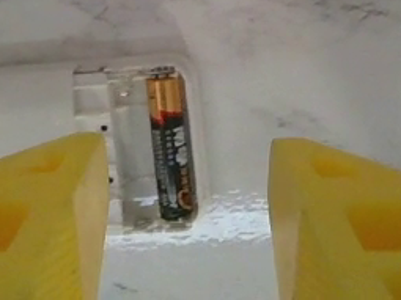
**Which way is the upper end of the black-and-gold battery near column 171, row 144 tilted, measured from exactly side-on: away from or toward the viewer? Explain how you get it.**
Ends: upper column 163, row 73; lower column 180, row 221
Axis, lower to upper (right, down, forward): x=-0.10, y=-0.93, z=-0.36
Result: Toward

